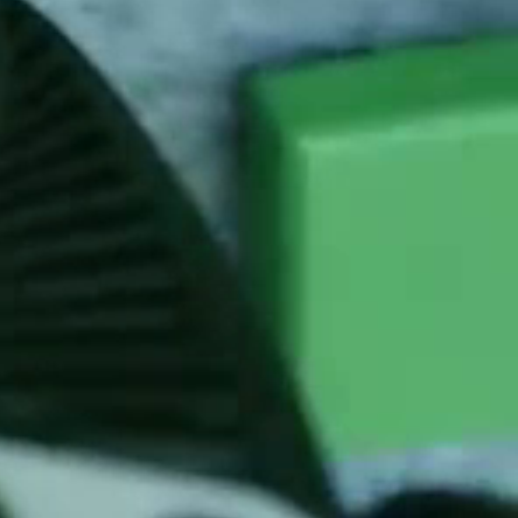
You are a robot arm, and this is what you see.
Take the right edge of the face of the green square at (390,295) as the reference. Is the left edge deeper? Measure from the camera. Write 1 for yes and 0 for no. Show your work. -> Normal (right, down, forward): (0.34, 0.69, -0.64)
Result: 0
